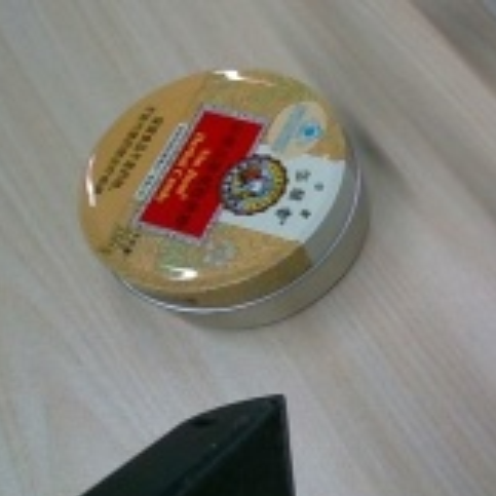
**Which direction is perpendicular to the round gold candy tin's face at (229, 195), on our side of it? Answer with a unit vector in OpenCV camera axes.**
[-0.39, -0.50, -0.77]

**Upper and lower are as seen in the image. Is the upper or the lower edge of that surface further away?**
the upper edge

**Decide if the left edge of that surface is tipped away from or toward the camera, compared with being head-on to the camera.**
away from the camera

